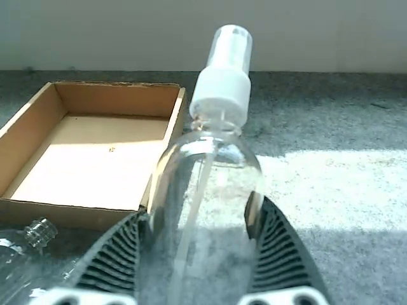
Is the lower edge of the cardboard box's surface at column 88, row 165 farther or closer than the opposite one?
closer
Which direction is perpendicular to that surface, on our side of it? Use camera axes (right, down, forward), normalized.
x=0.01, y=-0.75, z=-0.67
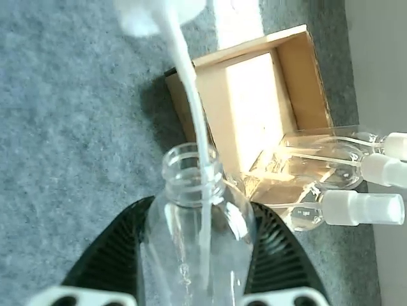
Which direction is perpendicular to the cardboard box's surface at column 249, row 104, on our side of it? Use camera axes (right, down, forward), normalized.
x=0.59, y=0.00, z=-0.81
